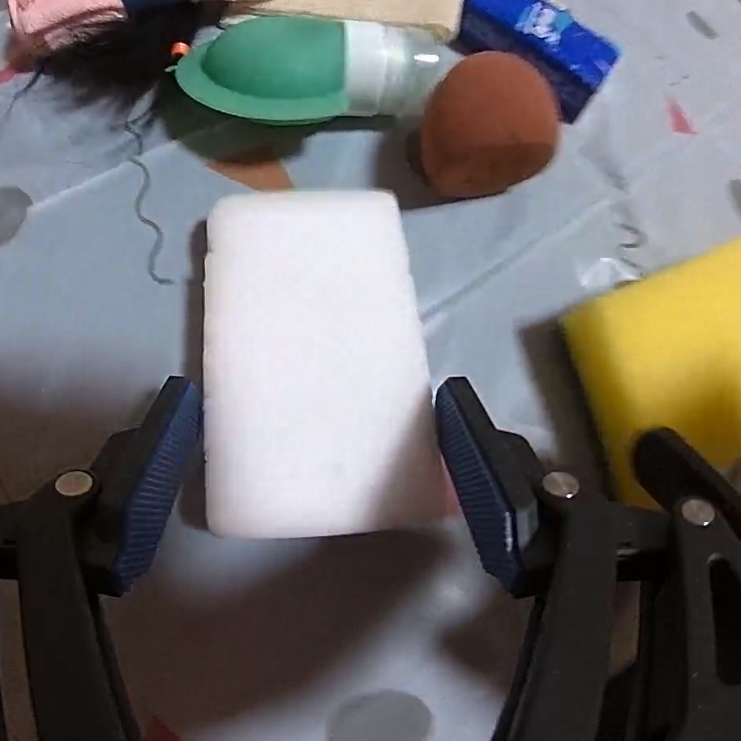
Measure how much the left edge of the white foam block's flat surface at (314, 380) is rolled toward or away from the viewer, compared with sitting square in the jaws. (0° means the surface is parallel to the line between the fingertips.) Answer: Toward by 1 deg.
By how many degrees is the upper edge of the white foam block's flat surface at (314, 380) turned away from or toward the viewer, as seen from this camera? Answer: Away by 12 deg.
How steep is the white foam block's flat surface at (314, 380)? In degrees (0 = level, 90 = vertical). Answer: 4 deg.
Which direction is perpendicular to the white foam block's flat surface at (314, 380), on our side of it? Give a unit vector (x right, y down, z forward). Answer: (0.13, -0.22, -0.97)
